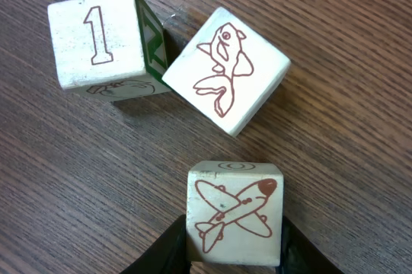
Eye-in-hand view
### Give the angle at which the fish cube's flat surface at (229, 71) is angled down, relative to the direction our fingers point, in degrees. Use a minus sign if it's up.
-25

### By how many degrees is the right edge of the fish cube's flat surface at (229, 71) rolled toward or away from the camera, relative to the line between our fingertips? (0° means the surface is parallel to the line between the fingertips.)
toward the camera by 3 deg

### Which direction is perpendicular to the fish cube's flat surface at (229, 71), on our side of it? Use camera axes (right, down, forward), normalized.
x=-0.16, y=0.00, z=-0.99

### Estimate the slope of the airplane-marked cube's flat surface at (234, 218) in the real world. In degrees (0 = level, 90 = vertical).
2 deg

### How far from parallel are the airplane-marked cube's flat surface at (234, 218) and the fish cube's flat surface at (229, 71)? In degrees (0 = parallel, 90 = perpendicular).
2 deg

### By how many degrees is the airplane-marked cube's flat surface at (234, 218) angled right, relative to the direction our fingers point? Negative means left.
-3

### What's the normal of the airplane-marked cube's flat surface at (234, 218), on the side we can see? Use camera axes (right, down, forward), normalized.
x=-0.16, y=-0.03, z=-0.99

